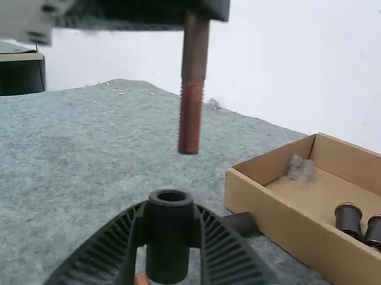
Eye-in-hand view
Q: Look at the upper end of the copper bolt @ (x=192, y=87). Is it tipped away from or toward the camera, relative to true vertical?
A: Away
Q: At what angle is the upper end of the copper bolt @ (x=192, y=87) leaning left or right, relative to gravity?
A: Right by 2°
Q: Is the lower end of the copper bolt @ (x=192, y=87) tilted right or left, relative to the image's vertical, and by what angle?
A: Left by 5°
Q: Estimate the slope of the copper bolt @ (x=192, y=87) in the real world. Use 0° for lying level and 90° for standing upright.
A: 77°
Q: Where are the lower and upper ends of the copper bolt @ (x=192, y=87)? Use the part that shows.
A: (x=187, y=154) and (x=198, y=12)
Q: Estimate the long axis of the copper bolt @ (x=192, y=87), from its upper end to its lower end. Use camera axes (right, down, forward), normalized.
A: [-0.08, 0.98, 0.19]
